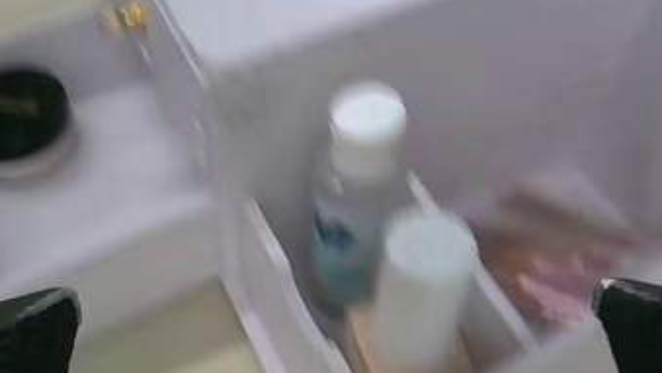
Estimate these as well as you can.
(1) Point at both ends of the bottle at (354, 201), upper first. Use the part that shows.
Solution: (376, 83) and (332, 317)
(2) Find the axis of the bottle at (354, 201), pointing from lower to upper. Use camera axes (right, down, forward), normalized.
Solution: x=0.12, y=-0.76, z=-0.65
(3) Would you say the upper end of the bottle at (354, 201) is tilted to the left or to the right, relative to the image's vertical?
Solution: to the right
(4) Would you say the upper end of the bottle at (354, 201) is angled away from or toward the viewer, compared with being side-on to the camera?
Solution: toward the viewer
